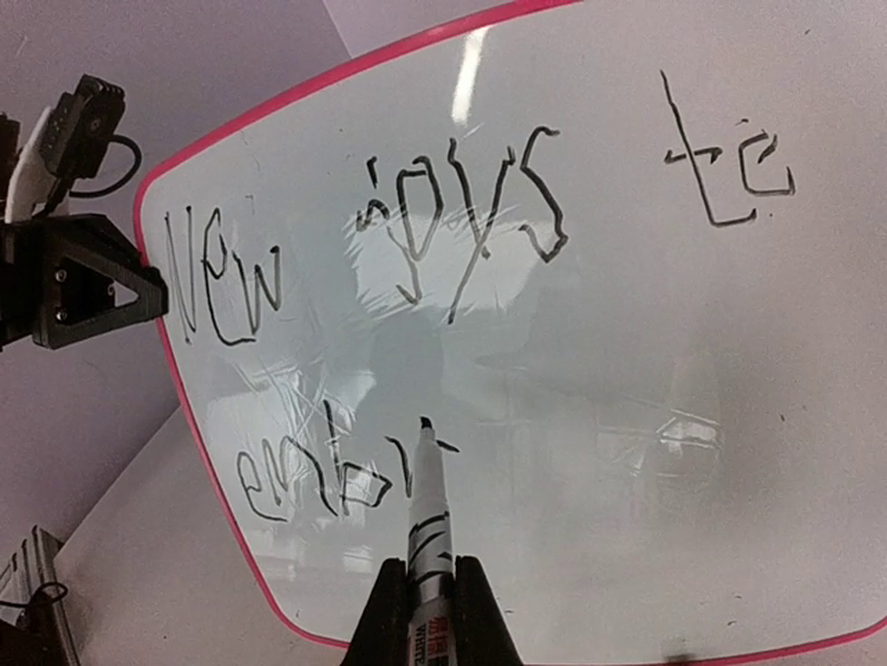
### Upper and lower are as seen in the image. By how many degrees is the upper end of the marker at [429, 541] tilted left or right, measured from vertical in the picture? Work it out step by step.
Ends: upper [429, 416]; lower [429, 665]
Result: 0 deg

